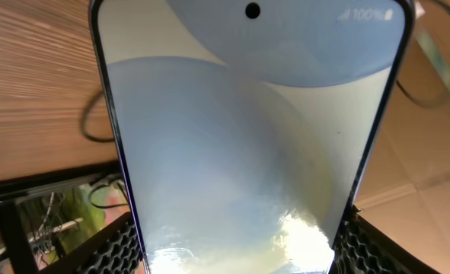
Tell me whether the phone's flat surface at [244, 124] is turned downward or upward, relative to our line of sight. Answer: Downward
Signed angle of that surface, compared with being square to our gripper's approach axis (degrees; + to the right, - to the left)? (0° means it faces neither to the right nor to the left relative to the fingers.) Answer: 0
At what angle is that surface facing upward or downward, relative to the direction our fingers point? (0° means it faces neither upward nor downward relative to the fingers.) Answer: 0°
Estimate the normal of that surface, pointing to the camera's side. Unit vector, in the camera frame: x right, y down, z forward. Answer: [-0.01, 0.45, -0.89]
